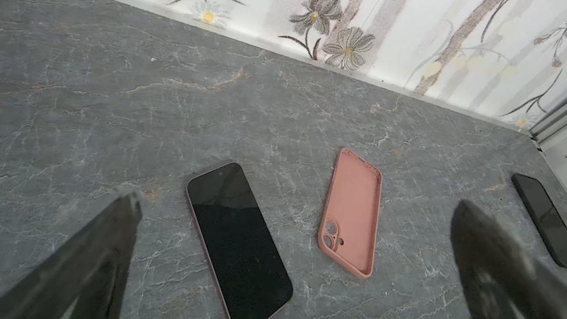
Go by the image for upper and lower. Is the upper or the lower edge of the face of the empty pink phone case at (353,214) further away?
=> the upper edge
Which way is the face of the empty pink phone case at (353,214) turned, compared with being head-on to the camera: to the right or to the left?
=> to the right
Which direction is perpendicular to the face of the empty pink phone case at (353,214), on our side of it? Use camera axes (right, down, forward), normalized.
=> (0.39, -0.47, -0.79)
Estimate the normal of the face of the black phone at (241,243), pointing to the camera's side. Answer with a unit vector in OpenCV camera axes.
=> (0.39, -0.44, -0.81)
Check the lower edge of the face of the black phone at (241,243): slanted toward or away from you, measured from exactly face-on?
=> toward me
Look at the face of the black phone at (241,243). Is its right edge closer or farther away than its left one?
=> farther away
